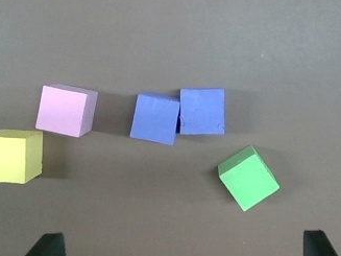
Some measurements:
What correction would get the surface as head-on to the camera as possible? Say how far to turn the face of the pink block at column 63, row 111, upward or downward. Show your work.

Normal (right, down, forward): (-0.09, 0.16, -0.98)
Result: turn it upward by 7 degrees

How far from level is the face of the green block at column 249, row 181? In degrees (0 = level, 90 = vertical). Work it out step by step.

Normal (right, down, forward): (-0.10, 0.13, -0.99)
Up: (-0.10, 0.15, -0.98)
Result: 1 degree

